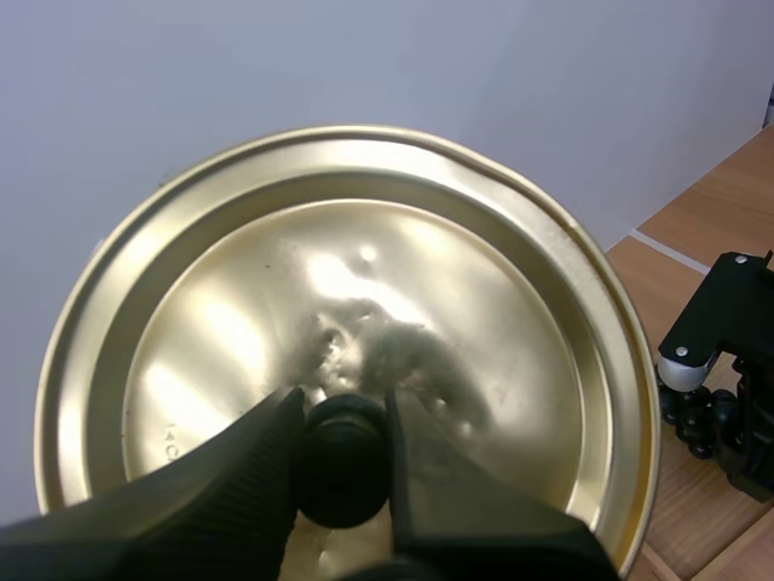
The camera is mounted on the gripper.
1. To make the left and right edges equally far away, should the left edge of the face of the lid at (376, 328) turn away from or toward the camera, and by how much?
turn it 2 deg toward the camera
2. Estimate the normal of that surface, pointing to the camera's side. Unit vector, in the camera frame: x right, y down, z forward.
[-0.01, -0.03, -1.00]
